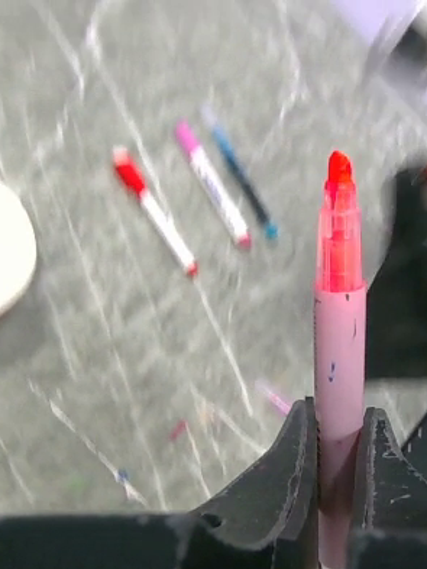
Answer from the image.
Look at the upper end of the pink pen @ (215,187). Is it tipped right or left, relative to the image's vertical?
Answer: Left.
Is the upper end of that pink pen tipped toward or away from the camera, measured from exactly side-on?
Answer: Away.
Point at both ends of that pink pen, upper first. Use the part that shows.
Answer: (177,123) and (249,247)
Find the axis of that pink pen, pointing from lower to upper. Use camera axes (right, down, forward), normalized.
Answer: x=-0.45, y=-0.83, z=0.33
